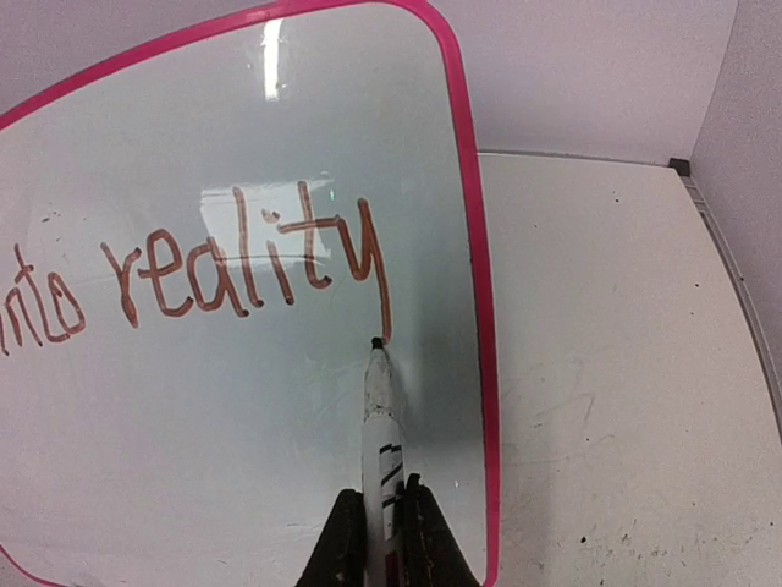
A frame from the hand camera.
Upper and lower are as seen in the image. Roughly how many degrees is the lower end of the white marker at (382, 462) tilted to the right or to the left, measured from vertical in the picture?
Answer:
1 degree to the right
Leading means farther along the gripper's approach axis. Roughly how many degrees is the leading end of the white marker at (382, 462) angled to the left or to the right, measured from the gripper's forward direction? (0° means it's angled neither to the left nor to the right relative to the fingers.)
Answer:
1 degree to the left
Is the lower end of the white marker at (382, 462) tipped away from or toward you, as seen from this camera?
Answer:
Toward me
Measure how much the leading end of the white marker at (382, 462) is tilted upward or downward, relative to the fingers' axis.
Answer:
3 degrees downward
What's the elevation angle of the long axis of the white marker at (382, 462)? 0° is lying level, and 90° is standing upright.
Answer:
28 degrees
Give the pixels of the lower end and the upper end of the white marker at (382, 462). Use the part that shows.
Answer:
(385, 586) and (379, 338)
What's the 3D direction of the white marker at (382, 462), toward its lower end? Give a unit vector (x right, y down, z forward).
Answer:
(0.04, 0.39, -0.92)
